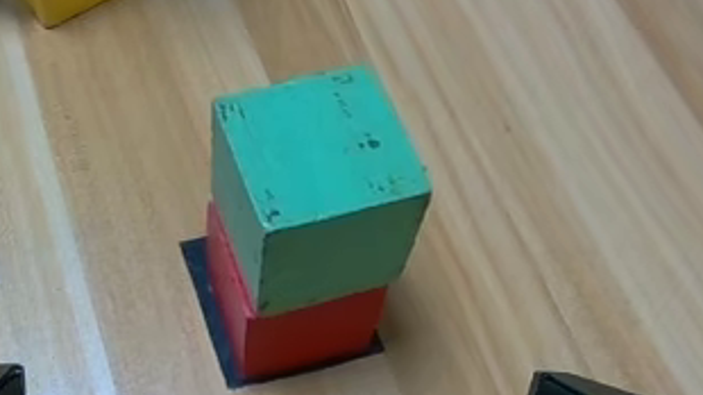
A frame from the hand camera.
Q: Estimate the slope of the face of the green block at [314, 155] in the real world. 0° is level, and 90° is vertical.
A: 1 degree
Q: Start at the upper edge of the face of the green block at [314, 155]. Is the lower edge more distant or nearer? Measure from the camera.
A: nearer
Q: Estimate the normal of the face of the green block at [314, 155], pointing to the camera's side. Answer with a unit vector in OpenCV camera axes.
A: x=0.13, y=-0.61, z=-0.78
